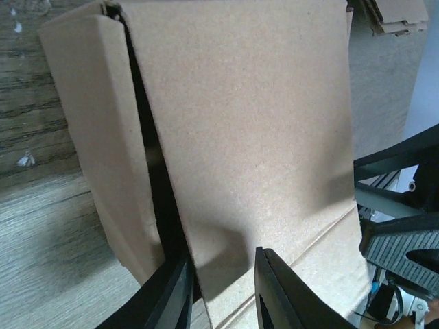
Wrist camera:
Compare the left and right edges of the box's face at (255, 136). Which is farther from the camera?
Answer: the right edge
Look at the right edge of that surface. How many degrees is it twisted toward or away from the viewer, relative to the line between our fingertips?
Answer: 40 degrees away from the viewer
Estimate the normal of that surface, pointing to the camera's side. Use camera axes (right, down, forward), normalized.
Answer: [0.64, 0.13, -0.76]
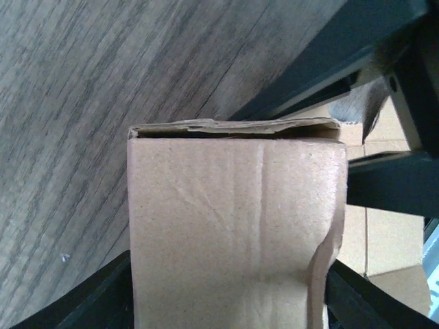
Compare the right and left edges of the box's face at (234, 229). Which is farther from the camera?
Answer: the right edge
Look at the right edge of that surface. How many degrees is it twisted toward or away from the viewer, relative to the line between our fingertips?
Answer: 7 degrees away from the viewer
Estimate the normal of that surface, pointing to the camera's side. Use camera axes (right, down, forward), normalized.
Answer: [0.11, 0.12, -0.99]
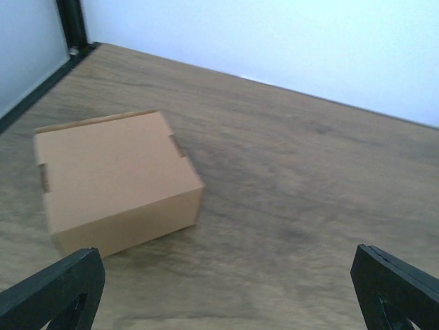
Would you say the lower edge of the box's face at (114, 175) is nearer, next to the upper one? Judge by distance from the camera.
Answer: yes
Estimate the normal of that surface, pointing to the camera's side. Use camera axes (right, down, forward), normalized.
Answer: [0.17, -0.65, -0.74]
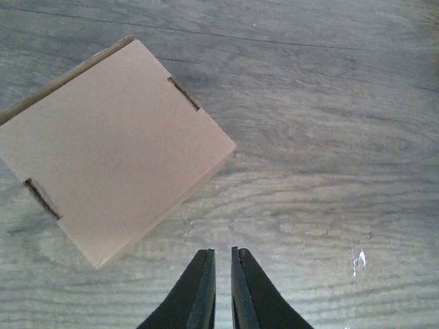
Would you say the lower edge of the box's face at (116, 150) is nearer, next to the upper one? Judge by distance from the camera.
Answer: yes
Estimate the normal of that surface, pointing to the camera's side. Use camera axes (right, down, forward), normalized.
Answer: [0.17, -0.20, -0.97]
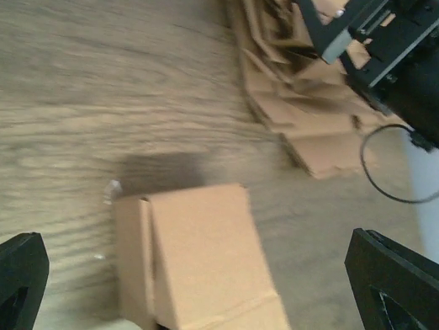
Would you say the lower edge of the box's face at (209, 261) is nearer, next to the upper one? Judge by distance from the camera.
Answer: yes
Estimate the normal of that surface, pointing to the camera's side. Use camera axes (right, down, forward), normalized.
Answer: [0.60, -0.36, -0.72]
